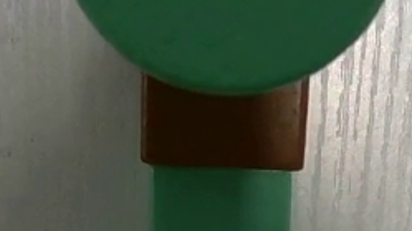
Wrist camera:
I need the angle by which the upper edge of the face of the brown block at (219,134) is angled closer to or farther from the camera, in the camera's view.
9° closer to the camera

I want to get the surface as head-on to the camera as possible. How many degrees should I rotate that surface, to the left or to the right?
0°

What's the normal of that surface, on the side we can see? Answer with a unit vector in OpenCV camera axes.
[-0.01, 0.13, -0.99]

